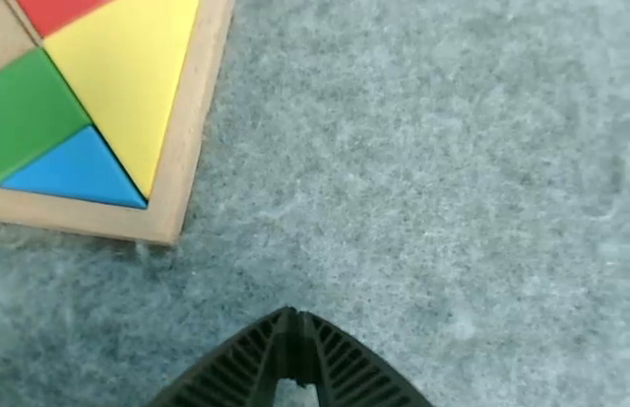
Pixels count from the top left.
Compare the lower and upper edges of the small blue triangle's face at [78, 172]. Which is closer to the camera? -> the lower edge
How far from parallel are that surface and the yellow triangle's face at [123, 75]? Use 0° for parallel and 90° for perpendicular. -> 1°
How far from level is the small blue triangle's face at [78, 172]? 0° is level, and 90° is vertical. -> 1°
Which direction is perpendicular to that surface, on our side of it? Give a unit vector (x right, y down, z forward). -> (0.00, -0.26, -0.97)
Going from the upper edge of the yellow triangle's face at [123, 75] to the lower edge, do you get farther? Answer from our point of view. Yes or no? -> no
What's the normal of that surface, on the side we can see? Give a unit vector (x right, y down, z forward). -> (0.02, -0.26, -0.96)
